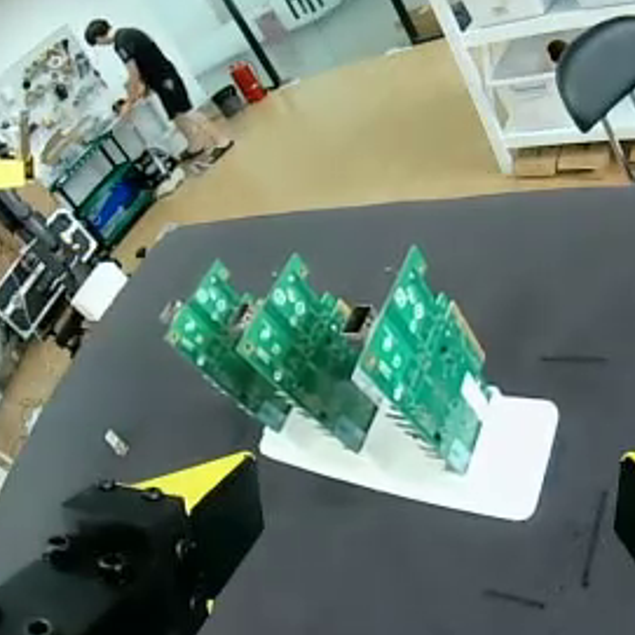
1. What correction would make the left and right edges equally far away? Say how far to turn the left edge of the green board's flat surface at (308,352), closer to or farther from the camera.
turn it 44 degrees farther from the camera
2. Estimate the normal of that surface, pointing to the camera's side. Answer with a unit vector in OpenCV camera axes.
x=0.71, y=0.05, z=-0.70
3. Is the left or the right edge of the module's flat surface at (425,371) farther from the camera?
right
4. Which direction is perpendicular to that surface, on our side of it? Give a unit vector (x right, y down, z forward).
x=0.72, y=0.04, z=-0.69
